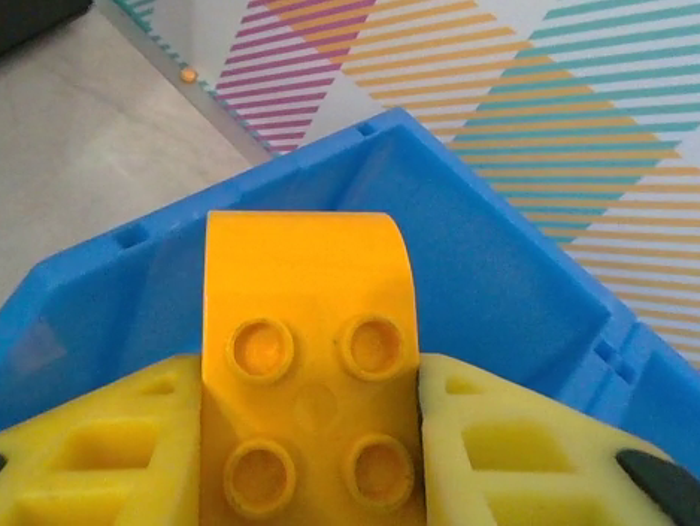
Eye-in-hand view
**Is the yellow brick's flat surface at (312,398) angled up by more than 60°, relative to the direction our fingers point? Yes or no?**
No

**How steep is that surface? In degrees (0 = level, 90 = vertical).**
30°

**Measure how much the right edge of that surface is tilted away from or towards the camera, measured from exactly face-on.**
10° away

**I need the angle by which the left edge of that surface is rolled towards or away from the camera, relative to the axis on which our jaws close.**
10° towards

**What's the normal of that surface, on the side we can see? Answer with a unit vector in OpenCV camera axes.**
[0.24, -0.16, -0.96]

